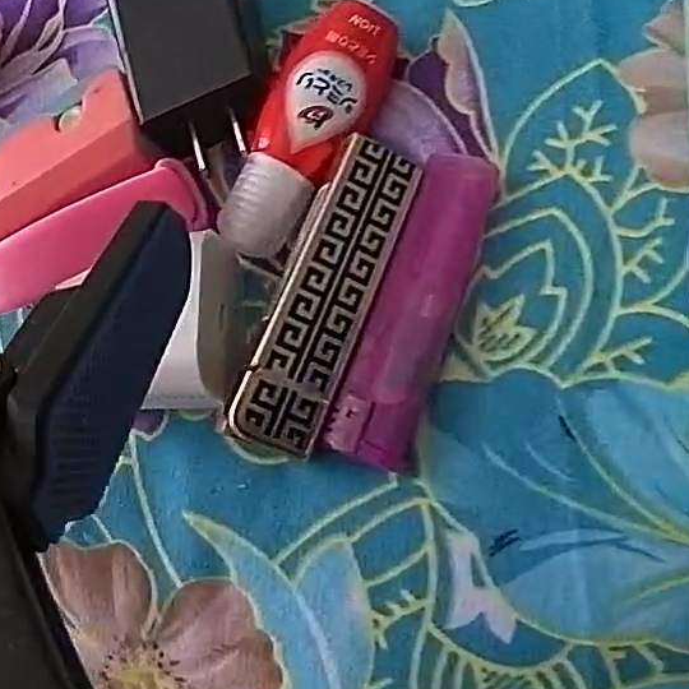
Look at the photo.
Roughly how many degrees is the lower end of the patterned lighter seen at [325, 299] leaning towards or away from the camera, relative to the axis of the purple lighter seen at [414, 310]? Away from the camera by 2°.
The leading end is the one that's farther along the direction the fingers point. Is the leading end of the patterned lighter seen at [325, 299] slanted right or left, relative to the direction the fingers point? Right.
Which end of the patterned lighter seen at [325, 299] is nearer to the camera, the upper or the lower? The lower end.
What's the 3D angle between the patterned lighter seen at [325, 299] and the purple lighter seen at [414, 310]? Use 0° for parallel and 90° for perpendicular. 2°.
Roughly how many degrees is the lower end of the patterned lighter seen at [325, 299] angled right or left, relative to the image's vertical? Left by 21°.
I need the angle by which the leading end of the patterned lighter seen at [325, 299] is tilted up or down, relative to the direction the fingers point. Up by 38°.
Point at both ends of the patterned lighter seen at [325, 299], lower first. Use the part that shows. [265, 454] and [385, 143]
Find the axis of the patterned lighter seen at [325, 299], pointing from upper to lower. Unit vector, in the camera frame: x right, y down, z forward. [-0.34, 0.93, -0.17]
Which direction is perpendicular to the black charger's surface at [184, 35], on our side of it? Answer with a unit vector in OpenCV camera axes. [-0.24, -0.09, -0.97]
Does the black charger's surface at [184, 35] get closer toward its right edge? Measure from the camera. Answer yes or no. Yes.
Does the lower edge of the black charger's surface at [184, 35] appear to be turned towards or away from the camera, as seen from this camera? Towards the camera.
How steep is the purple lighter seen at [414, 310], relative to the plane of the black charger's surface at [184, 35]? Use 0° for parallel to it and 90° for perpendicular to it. 11°.
